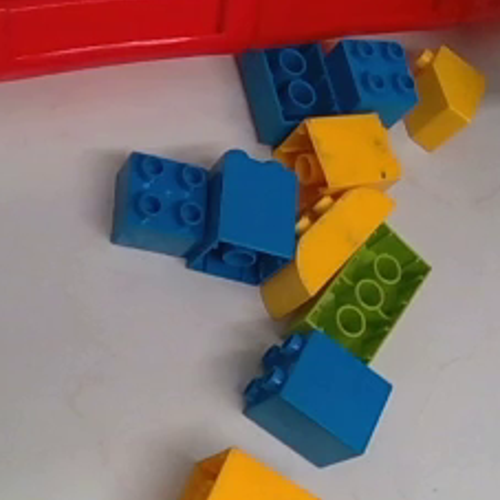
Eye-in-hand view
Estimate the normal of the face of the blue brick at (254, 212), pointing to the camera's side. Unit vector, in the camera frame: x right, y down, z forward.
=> x=0.44, y=-0.35, z=-0.83
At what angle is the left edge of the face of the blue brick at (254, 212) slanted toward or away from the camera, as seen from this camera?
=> toward by 29°
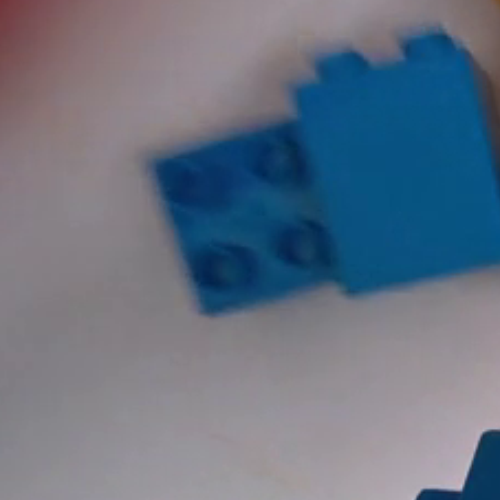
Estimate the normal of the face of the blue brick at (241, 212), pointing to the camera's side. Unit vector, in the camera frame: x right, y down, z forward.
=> x=-0.44, y=0.06, z=-0.89
